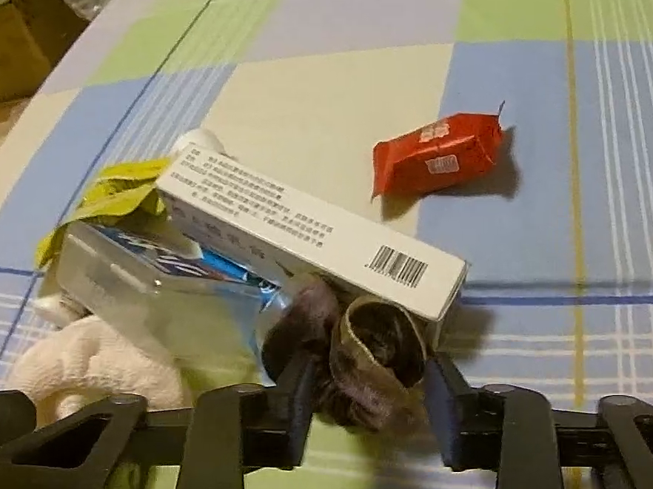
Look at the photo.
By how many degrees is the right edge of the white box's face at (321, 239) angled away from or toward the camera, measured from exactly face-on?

toward by 7 degrees

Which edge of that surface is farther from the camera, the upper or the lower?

upper

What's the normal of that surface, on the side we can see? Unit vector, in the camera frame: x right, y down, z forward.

x=-0.10, y=-0.51, z=-0.85

